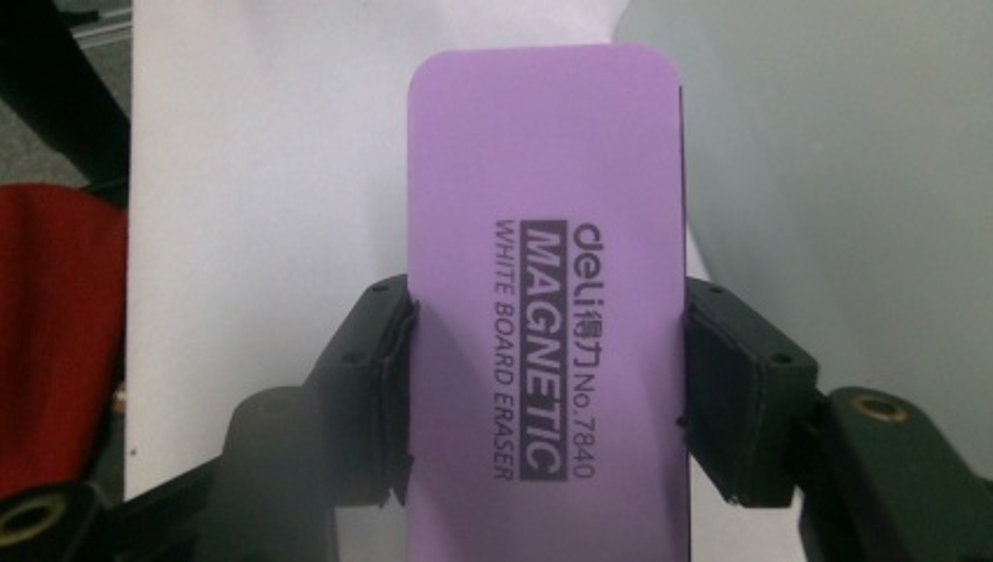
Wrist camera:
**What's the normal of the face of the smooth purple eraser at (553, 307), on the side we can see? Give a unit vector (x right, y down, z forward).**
(-0.09, -0.03, -1.00)

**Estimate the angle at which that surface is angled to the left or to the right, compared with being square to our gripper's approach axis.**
To the left by 6°.

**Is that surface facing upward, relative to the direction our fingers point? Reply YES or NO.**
YES

